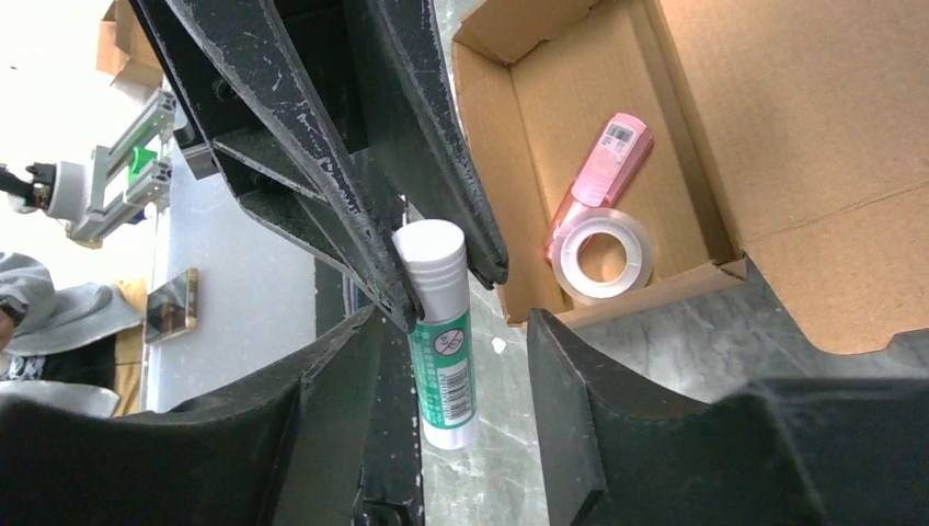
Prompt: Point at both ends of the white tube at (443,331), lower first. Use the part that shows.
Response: (453,449) and (434,219)

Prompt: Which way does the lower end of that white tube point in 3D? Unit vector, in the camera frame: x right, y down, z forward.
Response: (0.03, 0.81, 0.58)

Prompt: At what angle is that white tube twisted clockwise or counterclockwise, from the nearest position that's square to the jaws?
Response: 1 degree counterclockwise

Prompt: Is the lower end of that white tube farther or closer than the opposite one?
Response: farther

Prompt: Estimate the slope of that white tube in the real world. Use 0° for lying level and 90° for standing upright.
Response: 34 degrees

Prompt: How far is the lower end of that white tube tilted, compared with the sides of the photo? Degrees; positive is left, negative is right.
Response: -5

